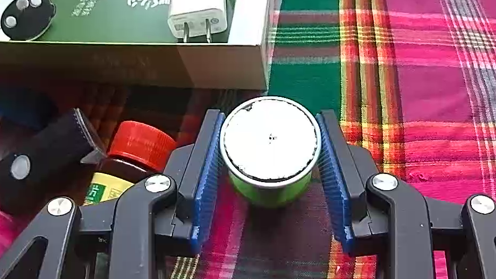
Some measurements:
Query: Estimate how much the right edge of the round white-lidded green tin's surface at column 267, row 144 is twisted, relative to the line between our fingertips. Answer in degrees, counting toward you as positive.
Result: 1
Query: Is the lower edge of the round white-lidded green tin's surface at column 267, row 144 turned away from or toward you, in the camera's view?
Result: Toward me
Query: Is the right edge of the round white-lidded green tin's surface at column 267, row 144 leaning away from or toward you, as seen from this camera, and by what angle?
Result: 0 deg
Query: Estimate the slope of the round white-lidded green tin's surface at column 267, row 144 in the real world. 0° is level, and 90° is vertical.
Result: 6 deg
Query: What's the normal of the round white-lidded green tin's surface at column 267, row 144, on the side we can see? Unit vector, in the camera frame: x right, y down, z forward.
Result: (-0.06, -0.36, -0.93)
